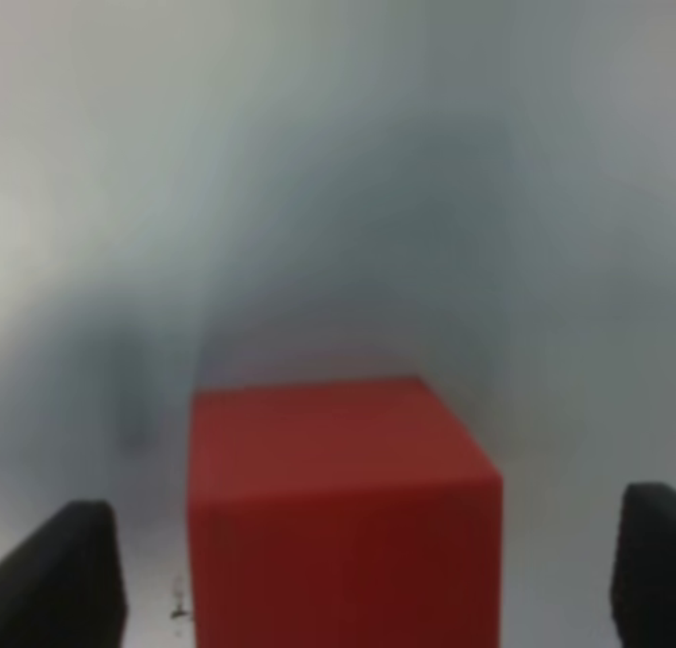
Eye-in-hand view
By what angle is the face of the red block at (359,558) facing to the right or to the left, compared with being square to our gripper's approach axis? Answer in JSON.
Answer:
{"direction": "right", "degrees": 7}
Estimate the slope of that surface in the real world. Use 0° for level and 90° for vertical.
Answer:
1 degree.
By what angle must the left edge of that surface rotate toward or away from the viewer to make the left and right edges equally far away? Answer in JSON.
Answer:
{"turn": "away", "degrees": 10}
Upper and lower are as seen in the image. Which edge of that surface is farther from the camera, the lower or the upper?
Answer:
Lower.
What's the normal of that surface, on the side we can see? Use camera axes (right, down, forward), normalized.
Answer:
(0.13, 0.20, -0.97)
